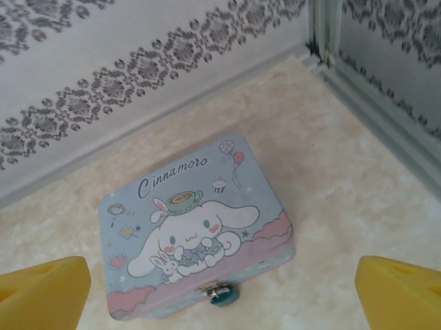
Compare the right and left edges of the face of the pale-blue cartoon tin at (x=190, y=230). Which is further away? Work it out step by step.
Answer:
Normal (right, down, forward): [-0.28, -0.48, -0.84]
Result: left
